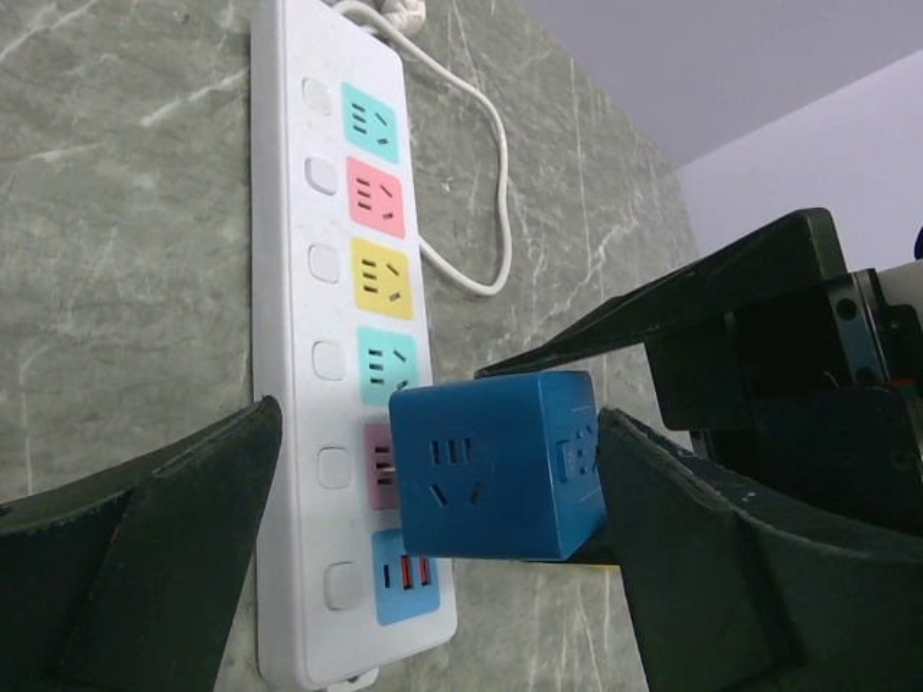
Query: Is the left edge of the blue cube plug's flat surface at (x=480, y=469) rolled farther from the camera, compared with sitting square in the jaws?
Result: Yes.
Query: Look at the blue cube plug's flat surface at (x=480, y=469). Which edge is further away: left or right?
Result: Left.
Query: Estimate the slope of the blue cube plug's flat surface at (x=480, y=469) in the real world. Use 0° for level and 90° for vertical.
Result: 81 degrees.
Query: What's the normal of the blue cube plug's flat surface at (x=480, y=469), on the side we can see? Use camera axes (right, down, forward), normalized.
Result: x=-0.50, y=-0.04, z=-0.87
